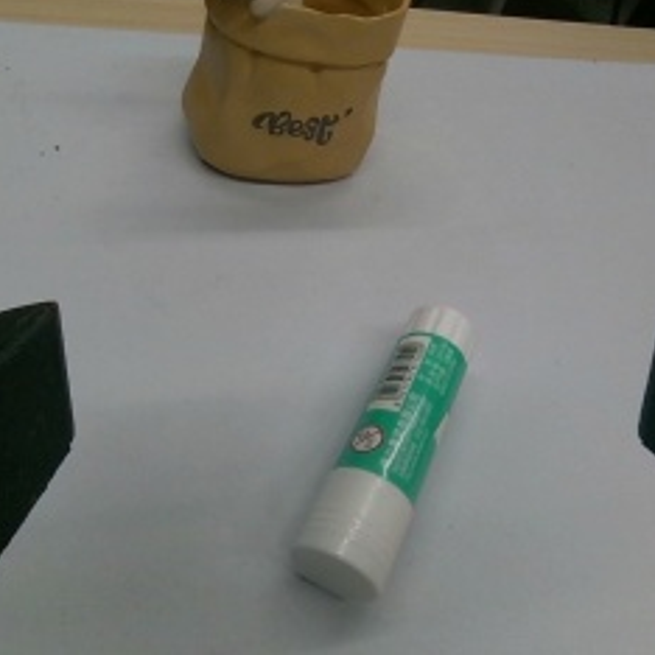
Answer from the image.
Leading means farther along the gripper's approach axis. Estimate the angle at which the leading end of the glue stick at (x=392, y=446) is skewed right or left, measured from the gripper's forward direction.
Right by 28 degrees.

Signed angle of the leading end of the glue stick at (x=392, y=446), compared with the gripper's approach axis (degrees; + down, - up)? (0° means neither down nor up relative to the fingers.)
-31

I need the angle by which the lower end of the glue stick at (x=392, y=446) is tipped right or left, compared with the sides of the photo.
Left by 23 degrees.

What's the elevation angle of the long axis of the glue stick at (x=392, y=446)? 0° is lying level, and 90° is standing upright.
1 degree.

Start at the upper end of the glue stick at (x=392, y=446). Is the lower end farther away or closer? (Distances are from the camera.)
Closer.

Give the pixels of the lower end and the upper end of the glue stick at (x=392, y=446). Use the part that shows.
(x=331, y=593) and (x=450, y=309)

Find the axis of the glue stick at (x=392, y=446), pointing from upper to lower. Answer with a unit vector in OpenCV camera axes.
x=-0.40, y=0.69, z=-0.60

